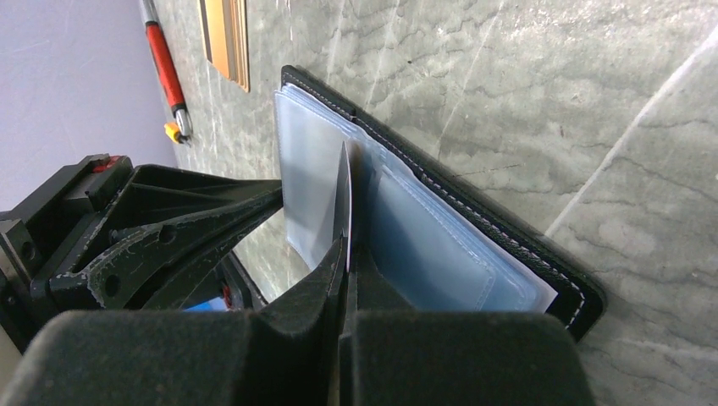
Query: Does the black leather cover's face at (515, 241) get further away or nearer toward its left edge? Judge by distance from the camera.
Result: further away
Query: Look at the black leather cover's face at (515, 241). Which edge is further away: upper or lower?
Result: the lower edge
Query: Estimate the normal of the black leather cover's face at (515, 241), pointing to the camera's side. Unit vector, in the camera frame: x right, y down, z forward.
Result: x=-0.78, y=0.09, z=-0.62
